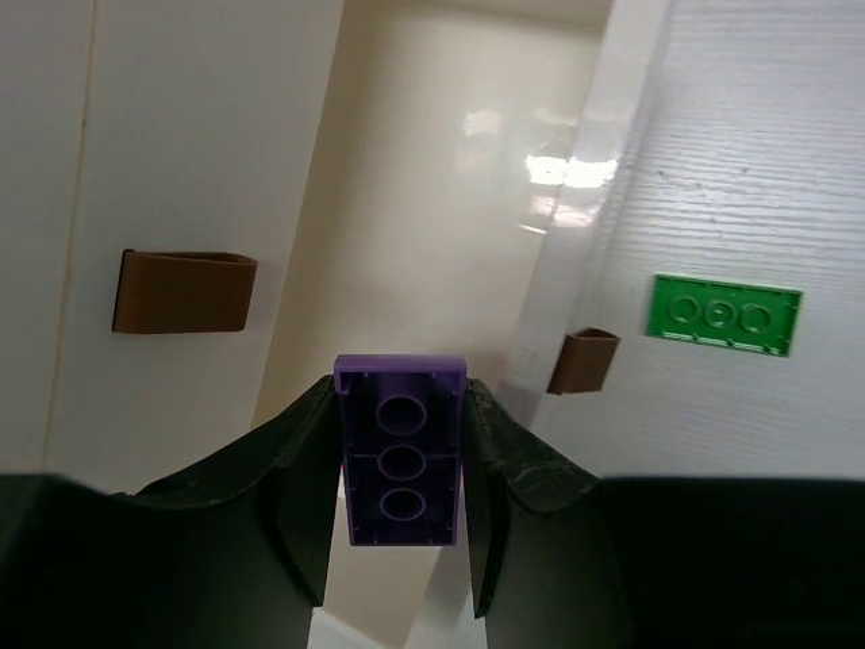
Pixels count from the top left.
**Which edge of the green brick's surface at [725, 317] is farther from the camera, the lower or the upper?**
the lower edge

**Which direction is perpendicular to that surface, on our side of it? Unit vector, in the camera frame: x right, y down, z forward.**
(-0.38, 0.26, -0.89)

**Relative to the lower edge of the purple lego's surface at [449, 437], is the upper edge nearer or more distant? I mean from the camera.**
nearer

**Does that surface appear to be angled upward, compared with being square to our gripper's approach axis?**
yep

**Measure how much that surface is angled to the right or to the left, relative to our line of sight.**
to the right by 4 degrees

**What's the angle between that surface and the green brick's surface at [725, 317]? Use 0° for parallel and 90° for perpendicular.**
25 degrees

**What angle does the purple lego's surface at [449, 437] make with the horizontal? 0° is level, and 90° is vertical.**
27 degrees

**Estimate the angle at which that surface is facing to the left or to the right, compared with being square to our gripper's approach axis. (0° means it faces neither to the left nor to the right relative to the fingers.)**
to the right by 2 degrees

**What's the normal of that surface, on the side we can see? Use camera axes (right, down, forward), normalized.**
(0.04, 0.35, -0.94)

